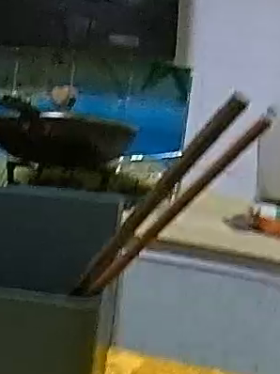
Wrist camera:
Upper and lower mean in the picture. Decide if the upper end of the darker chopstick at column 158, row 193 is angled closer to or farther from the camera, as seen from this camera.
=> closer to the camera
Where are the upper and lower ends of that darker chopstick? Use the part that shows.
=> column 243, row 96 and column 75, row 294
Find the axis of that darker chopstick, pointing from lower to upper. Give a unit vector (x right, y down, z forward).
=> [0.60, -0.76, -0.25]
